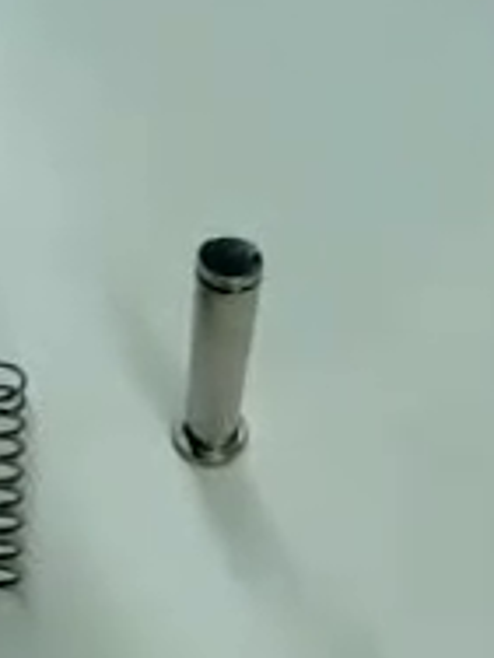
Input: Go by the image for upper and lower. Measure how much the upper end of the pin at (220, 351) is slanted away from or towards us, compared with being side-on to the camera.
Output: 54 deg towards us.
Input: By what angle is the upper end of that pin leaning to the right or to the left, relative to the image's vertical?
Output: 6 deg to the right.
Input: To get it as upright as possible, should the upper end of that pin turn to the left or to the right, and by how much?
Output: Turn it 1 deg to the right.
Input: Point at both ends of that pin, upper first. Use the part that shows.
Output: (231, 238) and (209, 464)
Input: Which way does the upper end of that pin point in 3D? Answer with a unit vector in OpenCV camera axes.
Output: x=0.09, y=-0.63, z=-0.77
